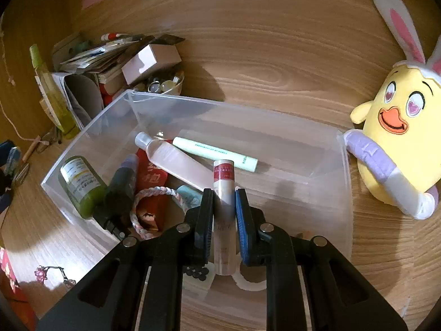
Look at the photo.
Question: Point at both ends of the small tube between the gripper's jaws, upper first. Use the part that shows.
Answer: (223,159) and (226,275)

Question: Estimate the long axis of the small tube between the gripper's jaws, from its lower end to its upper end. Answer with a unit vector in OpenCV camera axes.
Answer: (-0.01, -0.94, 0.35)

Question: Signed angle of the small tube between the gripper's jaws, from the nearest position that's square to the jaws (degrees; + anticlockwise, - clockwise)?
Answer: 1

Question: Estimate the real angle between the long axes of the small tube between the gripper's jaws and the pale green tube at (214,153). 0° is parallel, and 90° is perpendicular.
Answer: 70°

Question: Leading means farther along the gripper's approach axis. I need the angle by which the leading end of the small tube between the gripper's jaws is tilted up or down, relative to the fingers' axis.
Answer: up by 50°

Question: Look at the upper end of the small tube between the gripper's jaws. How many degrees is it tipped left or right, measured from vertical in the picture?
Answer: left by 1°

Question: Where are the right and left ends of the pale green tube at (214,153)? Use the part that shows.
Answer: (256,164) and (172,141)

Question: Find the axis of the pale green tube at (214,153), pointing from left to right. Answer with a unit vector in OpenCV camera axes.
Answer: (0.93, 0.27, -0.23)

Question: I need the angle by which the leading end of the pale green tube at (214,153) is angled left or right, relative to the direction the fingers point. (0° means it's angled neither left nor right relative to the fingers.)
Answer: left by 72°

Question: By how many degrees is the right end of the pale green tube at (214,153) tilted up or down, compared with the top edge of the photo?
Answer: down by 15°

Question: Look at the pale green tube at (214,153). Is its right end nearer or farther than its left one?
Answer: nearer

